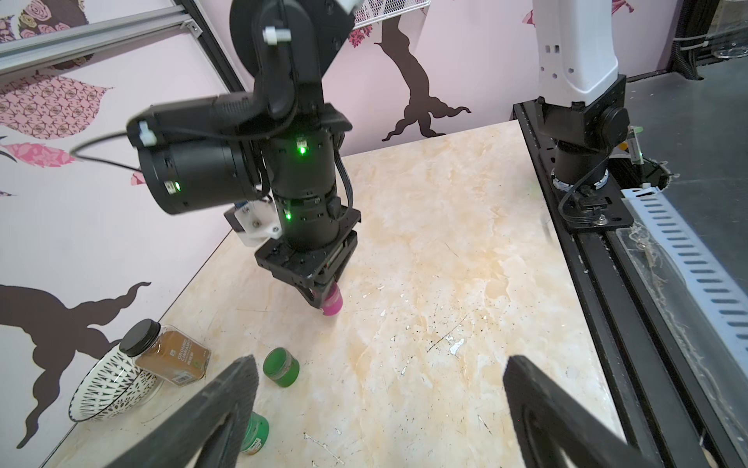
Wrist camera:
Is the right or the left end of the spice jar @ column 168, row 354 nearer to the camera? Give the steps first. Ends: left column 127, row 332; right column 205, row 374
Axis, right to left (right, down, forward): (-0.38, -0.69, -0.62)
Result: the left end
